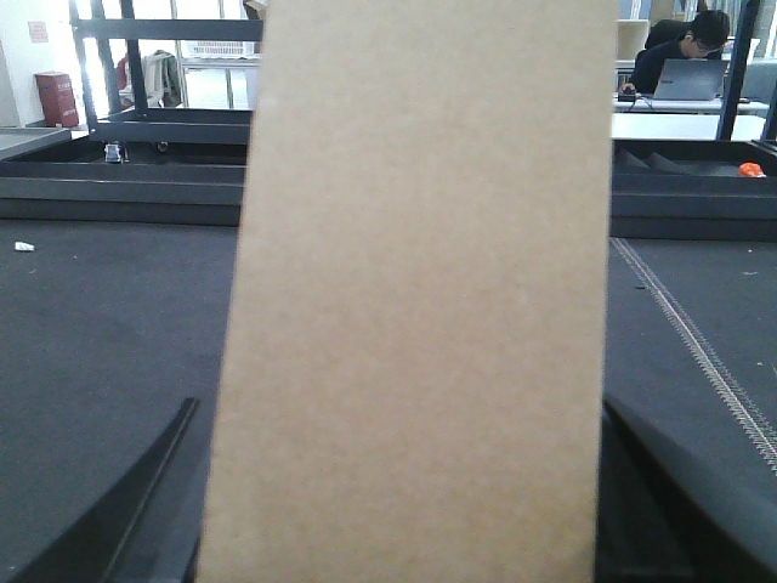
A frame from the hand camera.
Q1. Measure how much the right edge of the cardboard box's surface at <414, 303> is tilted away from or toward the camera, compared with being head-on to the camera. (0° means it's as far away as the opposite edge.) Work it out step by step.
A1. Normal (right, down, forward): x=-0.04, y=-0.06, z=-1.00
Result: 0 degrees

